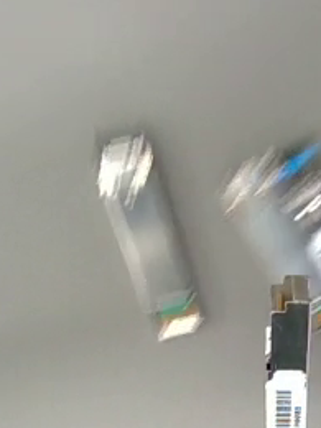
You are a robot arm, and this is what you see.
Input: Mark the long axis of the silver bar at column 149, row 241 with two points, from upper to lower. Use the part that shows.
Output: column 110, row 140 and column 184, row 334
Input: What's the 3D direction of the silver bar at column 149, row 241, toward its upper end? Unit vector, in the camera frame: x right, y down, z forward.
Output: (-0.33, -0.94, -0.08)
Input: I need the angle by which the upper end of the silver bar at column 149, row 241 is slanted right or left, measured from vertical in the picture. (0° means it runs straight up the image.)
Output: 21 degrees left
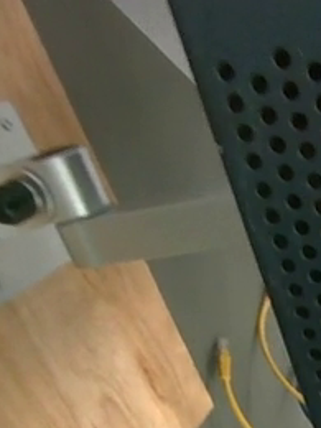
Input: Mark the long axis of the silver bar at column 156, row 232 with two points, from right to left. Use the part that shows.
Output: column 241, row 217 and column 64, row 247
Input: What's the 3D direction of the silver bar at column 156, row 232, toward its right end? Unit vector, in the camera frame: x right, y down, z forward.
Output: (0.84, -0.18, -0.51)
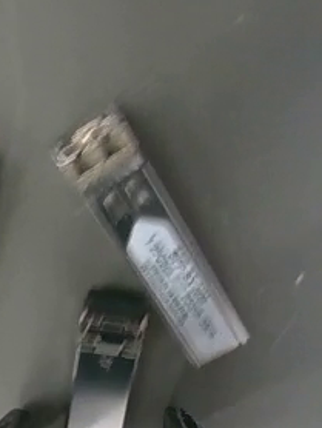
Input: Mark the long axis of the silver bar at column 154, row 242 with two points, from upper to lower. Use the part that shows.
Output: column 79, row 127 and column 225, row 354
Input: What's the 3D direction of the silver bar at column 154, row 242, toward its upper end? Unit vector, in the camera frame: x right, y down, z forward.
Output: (-0.52, -0.81, -0.28)
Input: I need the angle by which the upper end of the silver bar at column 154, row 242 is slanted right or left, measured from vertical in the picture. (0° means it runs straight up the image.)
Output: 33 degrees left
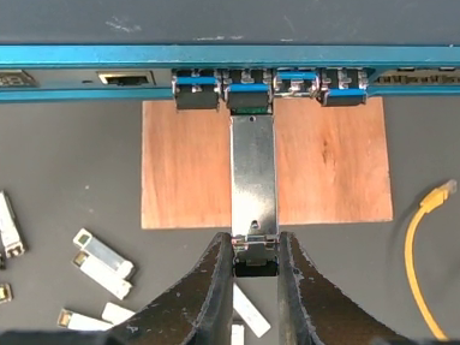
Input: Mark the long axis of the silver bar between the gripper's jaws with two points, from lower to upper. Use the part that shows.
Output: column 255, row 265 and column 252, row 115
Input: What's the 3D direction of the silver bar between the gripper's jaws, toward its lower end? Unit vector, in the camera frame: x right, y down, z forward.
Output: (0.01, 1.00, -0.05)
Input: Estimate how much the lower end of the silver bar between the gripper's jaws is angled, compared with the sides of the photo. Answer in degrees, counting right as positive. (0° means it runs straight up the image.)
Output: 1
